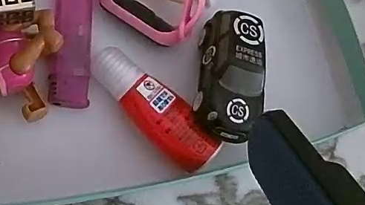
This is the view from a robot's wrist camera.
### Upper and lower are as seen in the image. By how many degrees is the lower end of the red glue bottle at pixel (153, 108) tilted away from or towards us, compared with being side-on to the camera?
5° towards

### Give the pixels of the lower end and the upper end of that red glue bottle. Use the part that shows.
(207, 163) and (99, 52)

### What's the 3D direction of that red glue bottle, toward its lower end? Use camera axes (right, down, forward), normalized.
[0.71, 0.71, -0.06]

